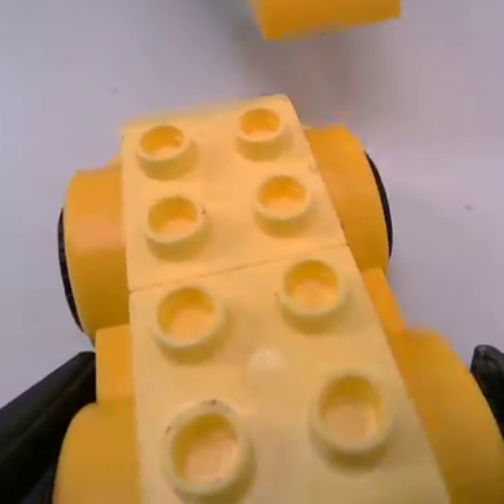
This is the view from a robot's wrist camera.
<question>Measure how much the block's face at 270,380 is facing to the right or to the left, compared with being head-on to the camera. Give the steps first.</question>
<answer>Normal (right, down, forward): [-0.12, -0.54, -0.83]
Result: 6° to the left</answer>
